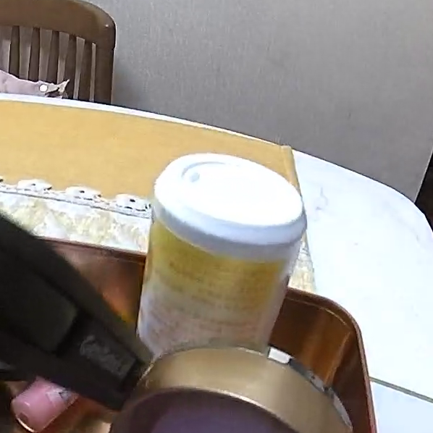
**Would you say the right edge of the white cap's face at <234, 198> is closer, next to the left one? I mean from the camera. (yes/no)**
no

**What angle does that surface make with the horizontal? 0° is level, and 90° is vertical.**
6°

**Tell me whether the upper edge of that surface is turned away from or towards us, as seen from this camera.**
away

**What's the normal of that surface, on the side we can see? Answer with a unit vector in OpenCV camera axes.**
[0.13, -0.81, -0.57]

